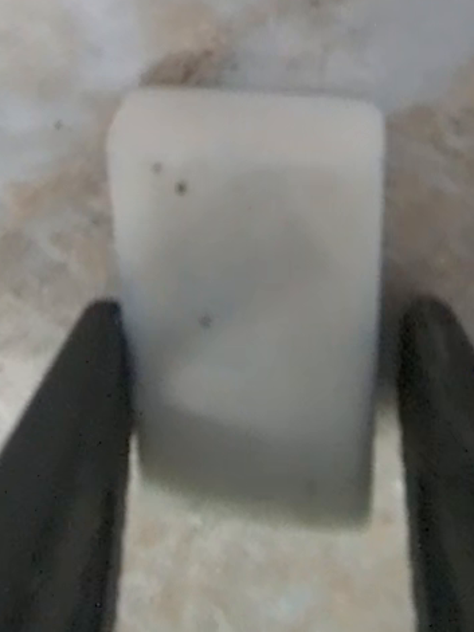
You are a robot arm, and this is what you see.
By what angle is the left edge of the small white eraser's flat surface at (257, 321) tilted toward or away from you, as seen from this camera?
8 deg away from me
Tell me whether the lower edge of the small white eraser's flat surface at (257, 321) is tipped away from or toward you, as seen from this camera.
away from me
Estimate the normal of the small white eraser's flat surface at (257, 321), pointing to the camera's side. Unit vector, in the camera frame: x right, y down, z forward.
(-0.12, 0.64, -0.76)
